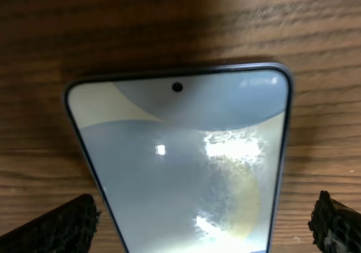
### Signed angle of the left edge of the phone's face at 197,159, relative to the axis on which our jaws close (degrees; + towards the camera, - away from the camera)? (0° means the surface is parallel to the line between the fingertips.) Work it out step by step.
Normal (right, down, forward): (-0.05, 0.51, -0.86)
Line between the fingertips: (0.99, 0.01, -0.12)
Result: 3

